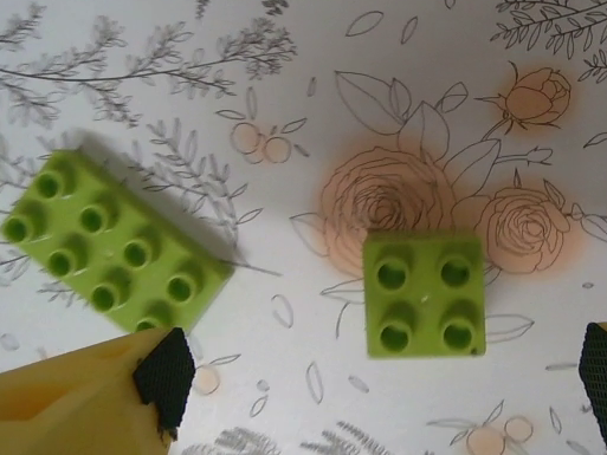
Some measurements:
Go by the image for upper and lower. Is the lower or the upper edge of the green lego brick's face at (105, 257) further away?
the lower edge
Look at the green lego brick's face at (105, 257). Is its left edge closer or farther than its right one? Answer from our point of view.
farther
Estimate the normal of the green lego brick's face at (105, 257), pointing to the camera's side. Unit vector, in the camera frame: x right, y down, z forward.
(-0.20, 0.15, -0.97)
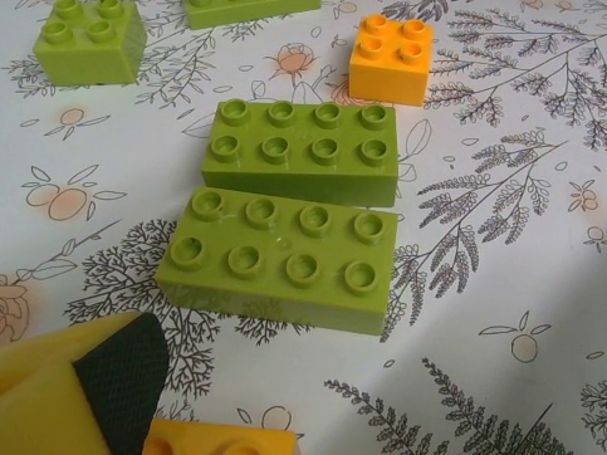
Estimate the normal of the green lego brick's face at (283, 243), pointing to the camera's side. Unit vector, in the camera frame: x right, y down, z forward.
(-0.06, -0.50, -0.87)
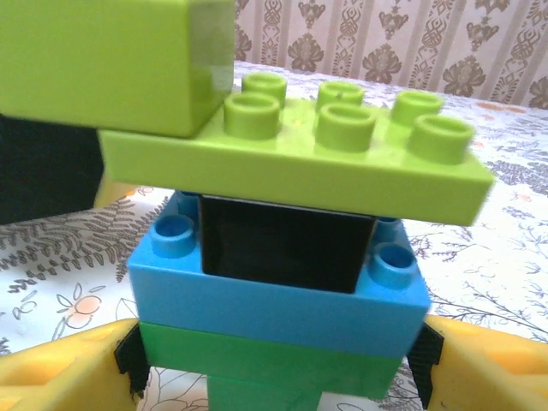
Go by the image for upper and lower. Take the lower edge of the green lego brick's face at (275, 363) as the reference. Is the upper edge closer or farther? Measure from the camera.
closer
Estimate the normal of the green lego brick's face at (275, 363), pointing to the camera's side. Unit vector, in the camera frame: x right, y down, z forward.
(-0.09, 0.53, -0.85)
